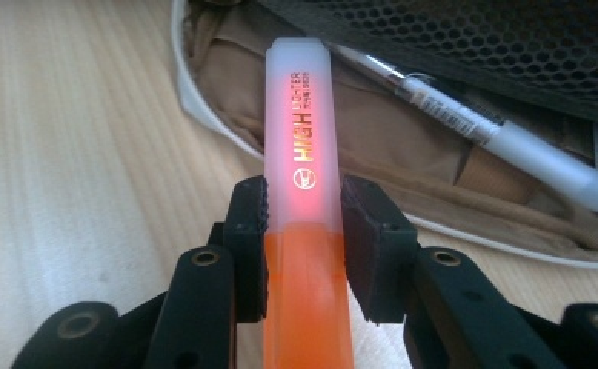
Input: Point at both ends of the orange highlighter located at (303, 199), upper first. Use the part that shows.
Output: (296, 37) and (310, 368)
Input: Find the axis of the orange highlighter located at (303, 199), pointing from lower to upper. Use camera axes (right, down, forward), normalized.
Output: [-0.03, -0.89, 0.45]
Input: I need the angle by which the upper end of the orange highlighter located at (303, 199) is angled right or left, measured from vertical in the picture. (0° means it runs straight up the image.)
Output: Left by 2°
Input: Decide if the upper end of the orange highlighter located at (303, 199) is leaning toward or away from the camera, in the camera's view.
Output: Away
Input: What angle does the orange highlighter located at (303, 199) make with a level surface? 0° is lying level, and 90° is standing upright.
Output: 7°
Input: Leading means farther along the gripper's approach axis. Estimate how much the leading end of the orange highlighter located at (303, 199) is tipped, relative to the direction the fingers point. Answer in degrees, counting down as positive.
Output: -45
